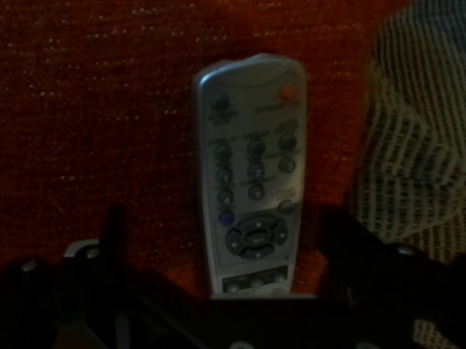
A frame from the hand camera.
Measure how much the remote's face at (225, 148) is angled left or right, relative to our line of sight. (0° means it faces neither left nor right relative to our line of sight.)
Right by 16 degrees
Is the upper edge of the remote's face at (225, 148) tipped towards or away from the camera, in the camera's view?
Towards
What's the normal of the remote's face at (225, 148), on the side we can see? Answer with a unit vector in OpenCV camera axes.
(0.27, 0.37, -0.89)
